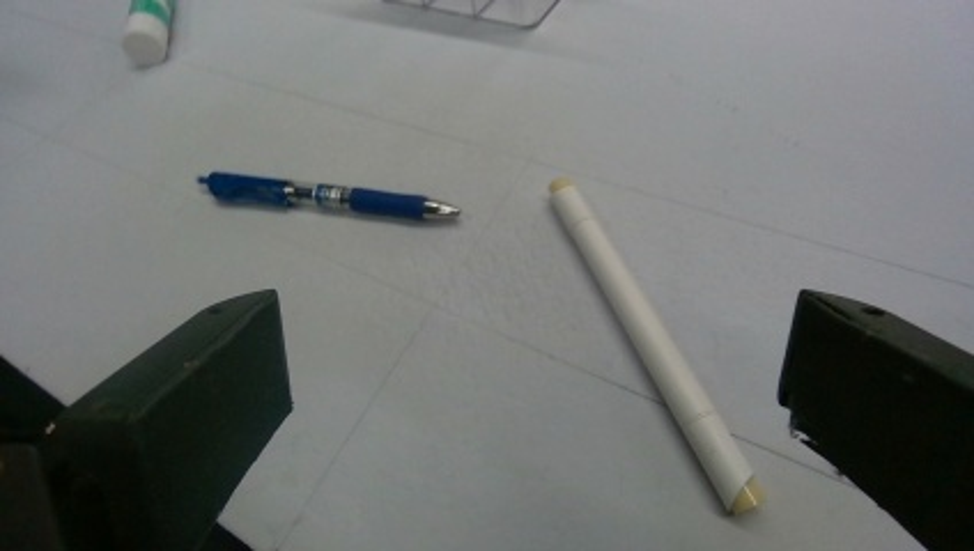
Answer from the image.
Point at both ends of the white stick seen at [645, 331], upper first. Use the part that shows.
[555, 180] and [750, 508]

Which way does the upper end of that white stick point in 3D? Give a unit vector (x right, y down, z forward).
x=-0.34, y=-0.78, z=0.52

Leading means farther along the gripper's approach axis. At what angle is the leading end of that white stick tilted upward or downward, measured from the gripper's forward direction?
upward by 38°

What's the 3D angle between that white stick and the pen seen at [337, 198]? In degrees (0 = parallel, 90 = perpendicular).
56°

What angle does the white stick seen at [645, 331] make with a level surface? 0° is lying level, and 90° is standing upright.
1°

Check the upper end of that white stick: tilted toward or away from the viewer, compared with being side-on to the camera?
away from the viewer

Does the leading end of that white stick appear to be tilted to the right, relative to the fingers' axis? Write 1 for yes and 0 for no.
0

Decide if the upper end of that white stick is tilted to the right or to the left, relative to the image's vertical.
to the left

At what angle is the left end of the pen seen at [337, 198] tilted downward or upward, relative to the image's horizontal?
upward by 6°

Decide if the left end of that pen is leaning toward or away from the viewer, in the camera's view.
away from the viewer

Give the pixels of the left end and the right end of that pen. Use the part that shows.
[198, 183] and [458, 211]

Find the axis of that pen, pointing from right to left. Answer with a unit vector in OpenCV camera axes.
x=-0.96, y=-0.13, z=0.24

